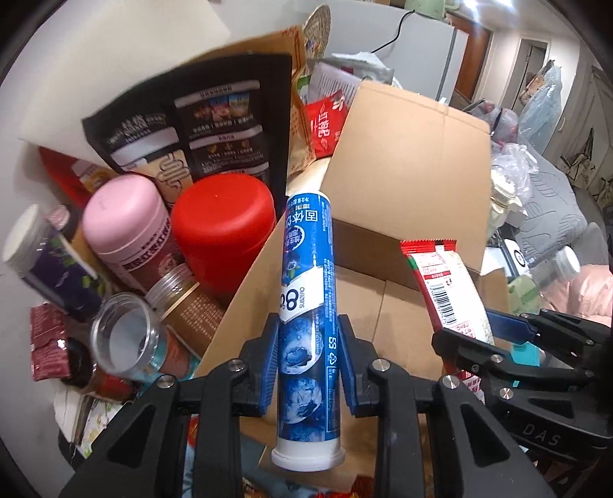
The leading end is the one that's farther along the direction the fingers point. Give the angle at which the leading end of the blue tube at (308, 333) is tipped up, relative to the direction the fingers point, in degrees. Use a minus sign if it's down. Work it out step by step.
Ends: upper (310, 192); lower (305, 471)
Axis, lower to upper (right, down, forward): (0.02, -0.86, 0.50)
Fingers: (-0.01, -0.22, 0.97)
Result: 47
